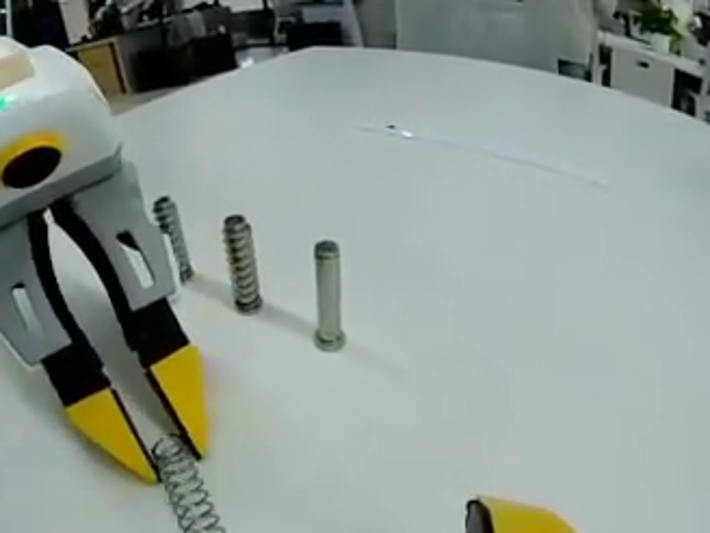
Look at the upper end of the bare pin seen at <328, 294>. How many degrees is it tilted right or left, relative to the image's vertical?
0 degrees.
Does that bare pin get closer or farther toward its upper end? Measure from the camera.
Closer.
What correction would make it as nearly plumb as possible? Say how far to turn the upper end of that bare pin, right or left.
Turn it 1 degree left.
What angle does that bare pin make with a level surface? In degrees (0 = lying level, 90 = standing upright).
88 degrees.
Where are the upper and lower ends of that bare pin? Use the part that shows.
<327, 239> and <328, 349>
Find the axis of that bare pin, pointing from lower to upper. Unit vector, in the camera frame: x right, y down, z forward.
(0.03, -0.82, -0.58)
